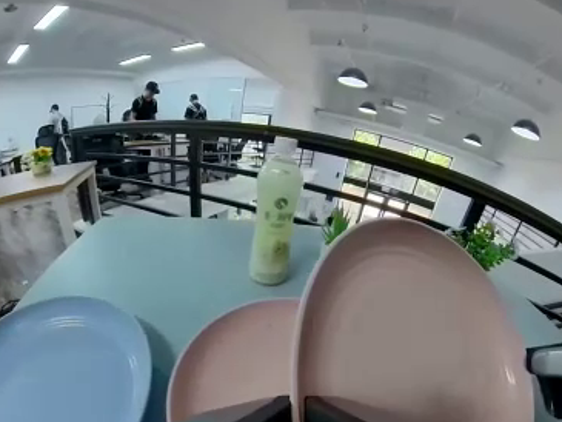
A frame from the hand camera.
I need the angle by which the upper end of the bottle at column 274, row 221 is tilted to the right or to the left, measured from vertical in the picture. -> 8 degrees right.
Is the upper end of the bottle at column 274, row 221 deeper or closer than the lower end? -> Closer.
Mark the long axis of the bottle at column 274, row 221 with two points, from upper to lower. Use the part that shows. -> column 283, row 155 and column 266, row 284
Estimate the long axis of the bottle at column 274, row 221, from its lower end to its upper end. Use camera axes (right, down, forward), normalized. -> [0.14, -0.95, -0.27]
